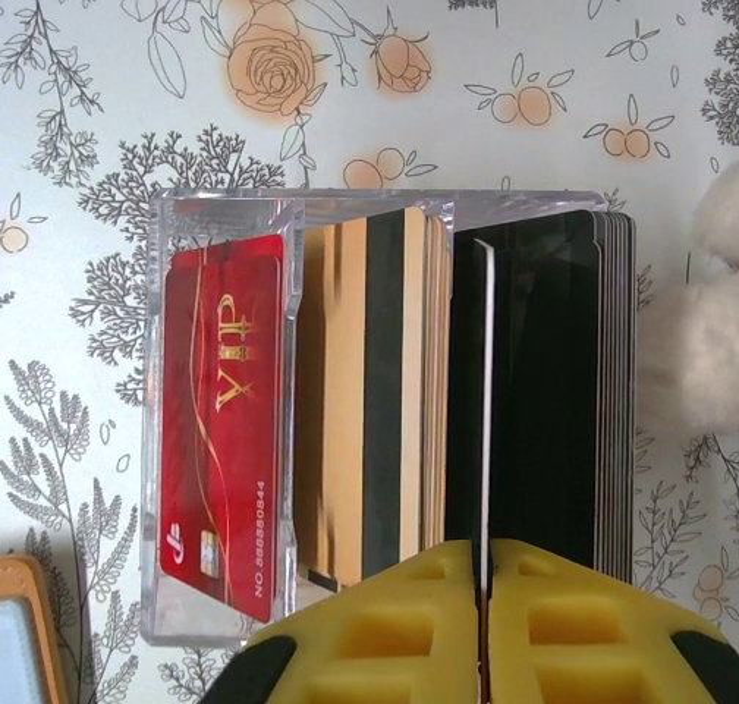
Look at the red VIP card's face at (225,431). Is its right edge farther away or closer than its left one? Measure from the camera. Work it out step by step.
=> Normal (right, down, forward): [-0.71, -0.01, -0.70]
Result: closer
